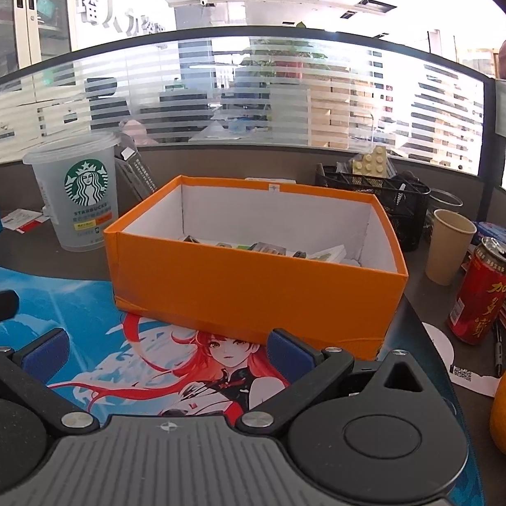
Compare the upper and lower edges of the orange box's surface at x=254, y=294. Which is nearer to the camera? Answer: the upper edge
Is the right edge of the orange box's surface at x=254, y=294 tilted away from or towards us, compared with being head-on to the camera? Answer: towards us
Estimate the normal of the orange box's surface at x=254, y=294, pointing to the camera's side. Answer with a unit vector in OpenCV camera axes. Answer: x=-0.21, y=0.48, z=-0.85
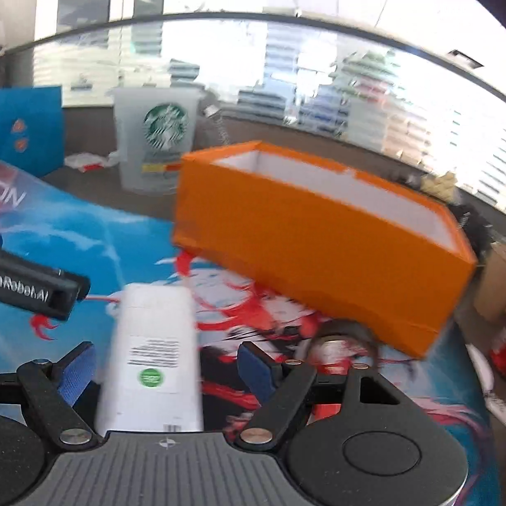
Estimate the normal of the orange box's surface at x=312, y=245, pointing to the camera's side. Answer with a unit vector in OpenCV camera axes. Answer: x=-0.43, y=0.36, z=-0.83
